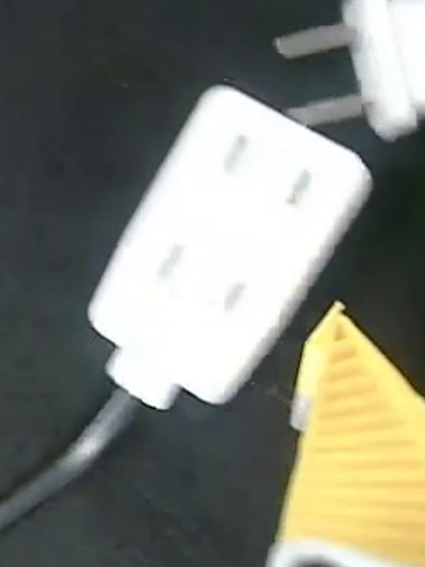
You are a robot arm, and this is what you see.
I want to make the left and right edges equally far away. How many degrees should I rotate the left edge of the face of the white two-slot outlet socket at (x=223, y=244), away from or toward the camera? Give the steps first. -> Normal (right, down, forward): [-0.09, 0.11, -0.99]
Result: Turn it toward the camera by 4 deg
